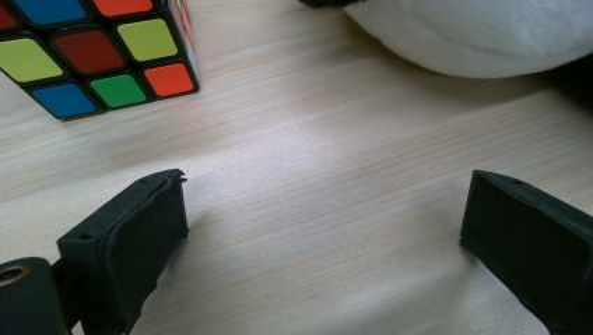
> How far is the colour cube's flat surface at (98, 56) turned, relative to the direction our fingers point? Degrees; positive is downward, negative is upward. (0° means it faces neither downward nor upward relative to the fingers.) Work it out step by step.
Normal (right, down, forward): (0.25, 0.84, -0.49)
Fingers: (0.00, -0.30, 0.95)
Result: 42
